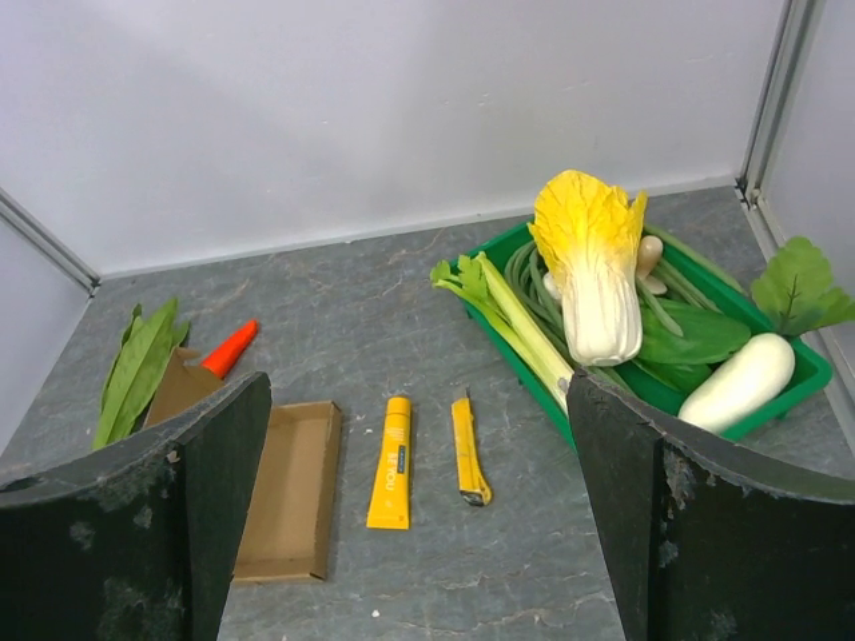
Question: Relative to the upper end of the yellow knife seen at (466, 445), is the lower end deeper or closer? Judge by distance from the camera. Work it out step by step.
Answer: Ends: lower (473, 507); upper (459, 387)
Axis, upper to lower (right, down, forward): (0.07, 0.78, -0.62)
Result: Closer.

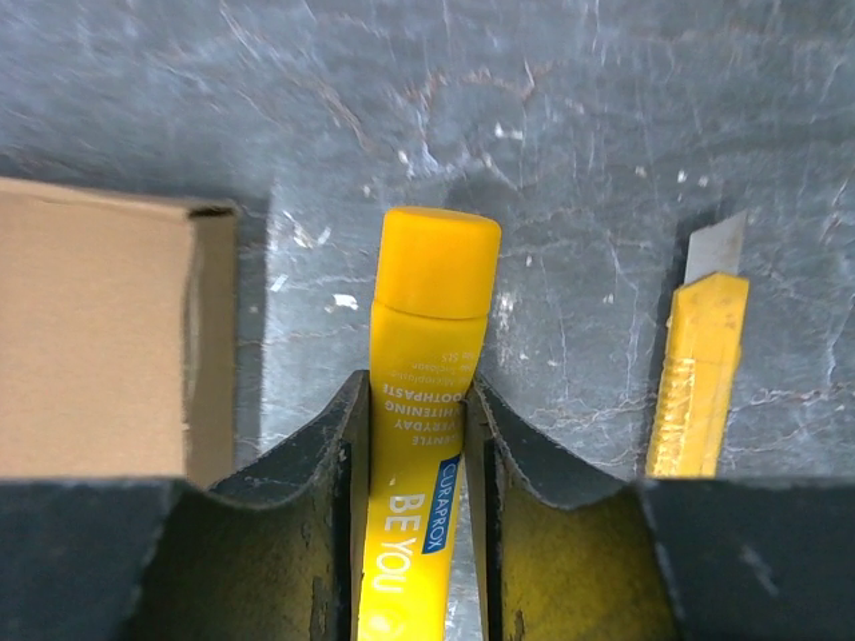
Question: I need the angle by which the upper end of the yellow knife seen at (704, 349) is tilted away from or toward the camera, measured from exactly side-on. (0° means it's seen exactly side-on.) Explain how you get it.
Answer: Ends: upper (725, 211); lower (681, 484)
Axis, lower to upper (right, down, forward): (0.07, -0.98, -0.17)
Result: Toward the camera by 10°.

